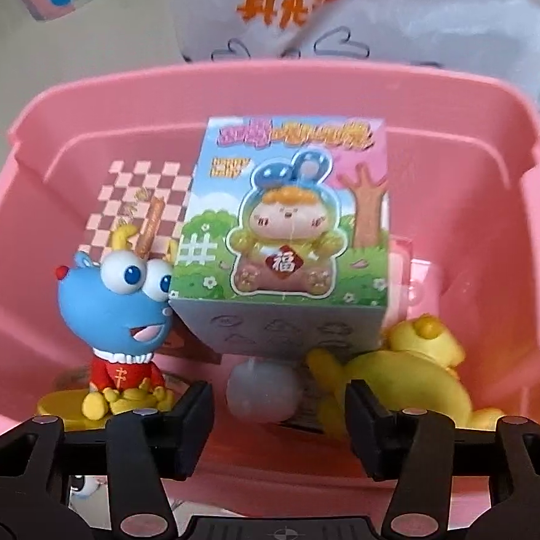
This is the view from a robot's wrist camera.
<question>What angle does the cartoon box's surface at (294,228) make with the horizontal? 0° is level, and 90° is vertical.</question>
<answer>1 degree</answer>
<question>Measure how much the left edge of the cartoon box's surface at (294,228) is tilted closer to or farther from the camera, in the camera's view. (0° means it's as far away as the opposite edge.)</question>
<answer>Farther from the camera by 6 degrees</answer>
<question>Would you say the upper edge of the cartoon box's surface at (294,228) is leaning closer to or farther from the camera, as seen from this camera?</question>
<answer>Farther from the camera</answer>
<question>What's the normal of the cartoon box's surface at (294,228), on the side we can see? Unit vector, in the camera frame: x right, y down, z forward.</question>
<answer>x=-0.14, y=-0.43, z=-0.89</answer>
